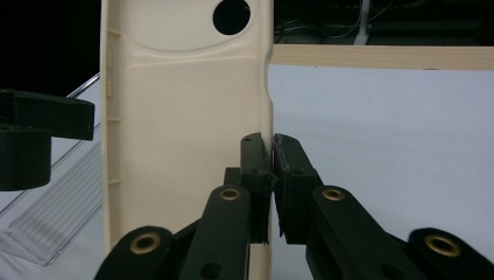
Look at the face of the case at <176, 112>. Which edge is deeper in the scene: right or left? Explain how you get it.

Normal (right, down, forward): (-0.22, -0.01, -0.98)
Result: the left edge

